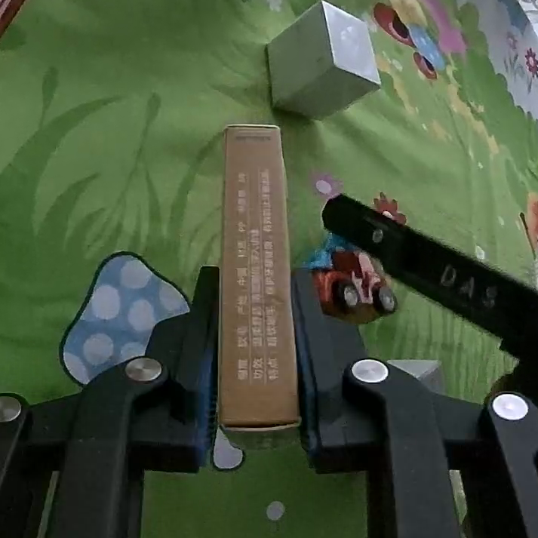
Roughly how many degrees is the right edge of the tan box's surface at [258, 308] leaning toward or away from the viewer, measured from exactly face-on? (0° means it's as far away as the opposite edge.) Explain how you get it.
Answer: Normal (right, down, forward): [0.05, -0.49, -0.87]
Result: Away from the viewer by 2 degrees
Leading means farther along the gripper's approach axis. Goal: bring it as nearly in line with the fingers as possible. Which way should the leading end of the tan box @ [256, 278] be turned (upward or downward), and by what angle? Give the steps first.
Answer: Ends: upper [253, 124]; lower [259, 431]
Axis, lower to upper (right, down, forward): [-0.03, -0.87, 0.49]
Fingers: [-0.05, -0.49, 0.87]
Result: Turn it downward by 32 degrees
